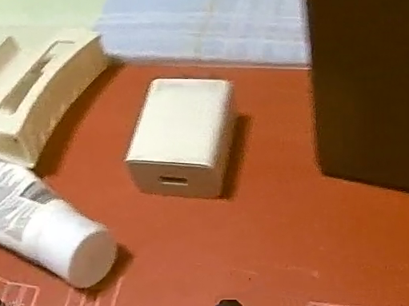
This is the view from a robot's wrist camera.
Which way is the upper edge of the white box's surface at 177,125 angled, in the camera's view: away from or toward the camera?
away
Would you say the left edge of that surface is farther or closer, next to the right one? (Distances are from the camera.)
farther
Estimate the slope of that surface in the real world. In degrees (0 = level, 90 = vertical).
2°
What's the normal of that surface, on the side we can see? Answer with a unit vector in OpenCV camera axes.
(-0.18, -0.60, -0.78)
